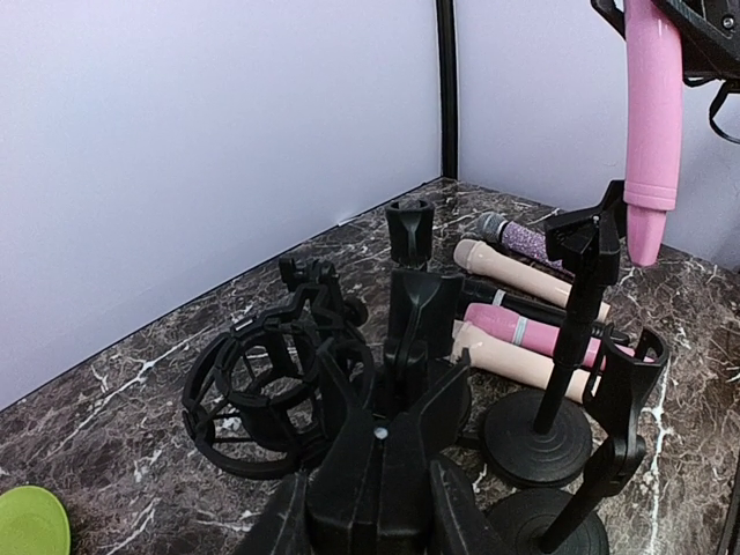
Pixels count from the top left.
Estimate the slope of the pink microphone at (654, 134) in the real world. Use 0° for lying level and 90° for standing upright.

79°.

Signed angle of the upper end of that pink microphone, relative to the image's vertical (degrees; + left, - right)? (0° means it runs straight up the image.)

-2

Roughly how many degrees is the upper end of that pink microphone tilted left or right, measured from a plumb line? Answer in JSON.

{"direction": "left", "degrees": 7}

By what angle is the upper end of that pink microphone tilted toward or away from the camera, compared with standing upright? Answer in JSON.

{"direction": "away", "degrees": 9}

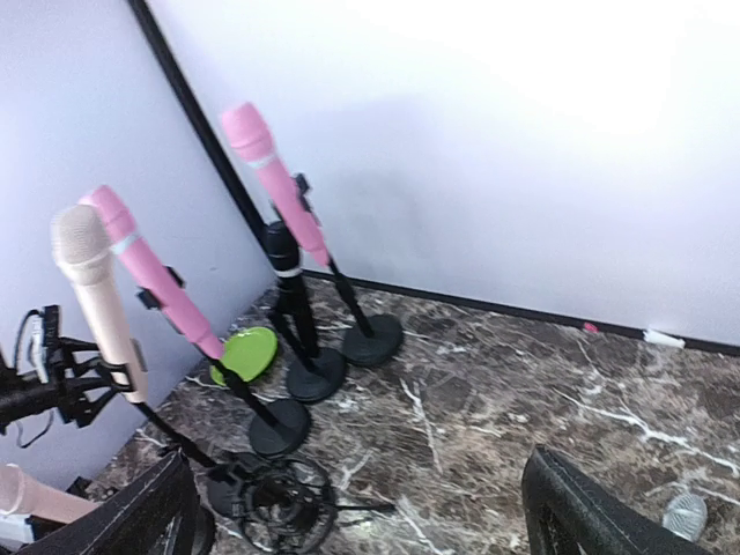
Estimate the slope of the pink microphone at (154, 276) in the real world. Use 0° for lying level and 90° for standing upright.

81°.

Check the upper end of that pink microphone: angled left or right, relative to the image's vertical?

Left.

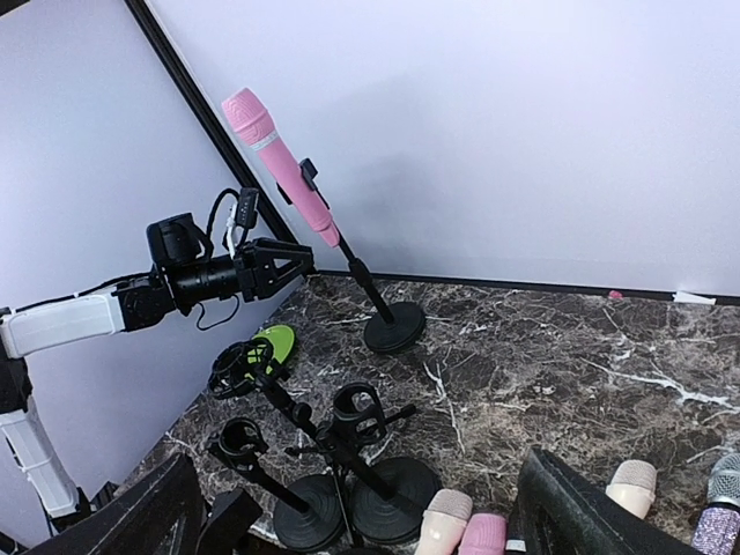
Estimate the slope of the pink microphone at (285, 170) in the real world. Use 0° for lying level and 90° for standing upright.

82°.

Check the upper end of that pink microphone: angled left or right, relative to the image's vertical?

Left.

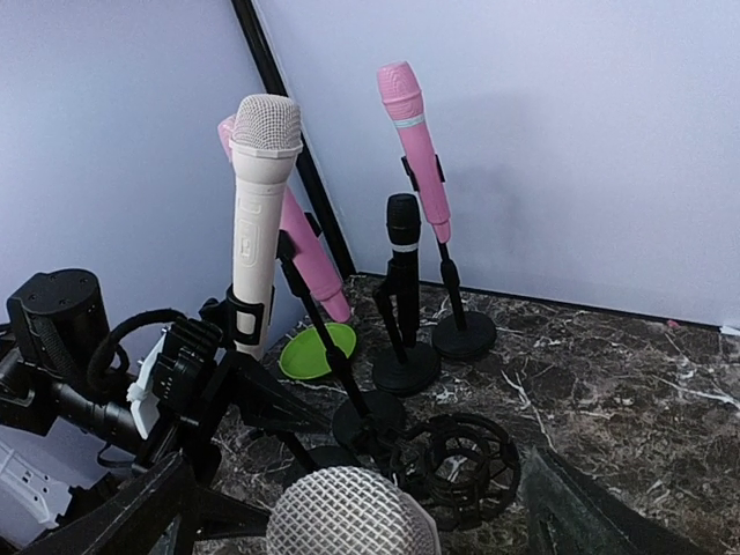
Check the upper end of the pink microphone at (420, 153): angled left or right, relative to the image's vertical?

Left.

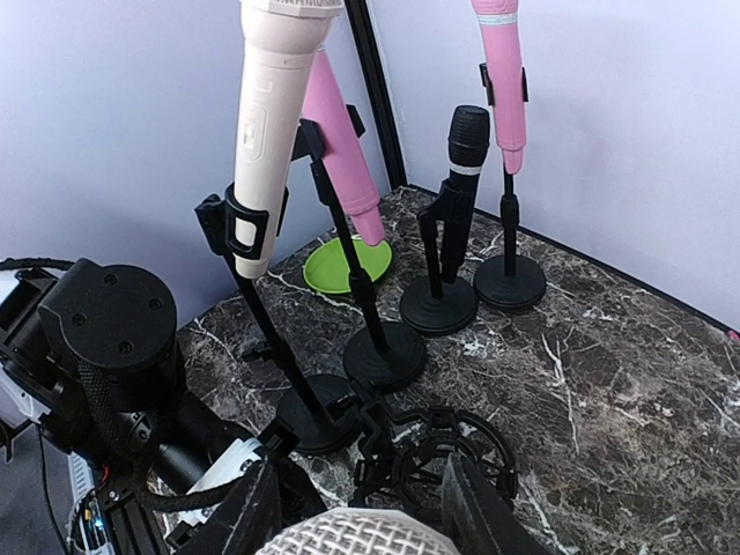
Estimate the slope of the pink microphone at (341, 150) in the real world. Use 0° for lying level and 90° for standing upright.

80°.

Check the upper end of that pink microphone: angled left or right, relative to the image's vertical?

Left.

